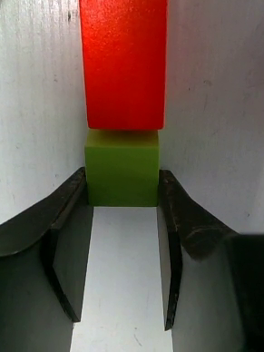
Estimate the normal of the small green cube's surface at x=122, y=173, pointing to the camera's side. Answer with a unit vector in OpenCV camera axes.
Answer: [-0.05, 0.56, -0.83]
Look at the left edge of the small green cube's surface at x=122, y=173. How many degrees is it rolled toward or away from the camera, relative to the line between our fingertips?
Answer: 2 degrees away from the camera.
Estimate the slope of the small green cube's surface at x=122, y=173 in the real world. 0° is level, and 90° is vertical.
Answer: 1 degree.
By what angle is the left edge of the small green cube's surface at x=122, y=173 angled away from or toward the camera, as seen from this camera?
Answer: 5 degrees away from the camera.
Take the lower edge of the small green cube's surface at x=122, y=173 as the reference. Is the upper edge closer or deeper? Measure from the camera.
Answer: Closer.
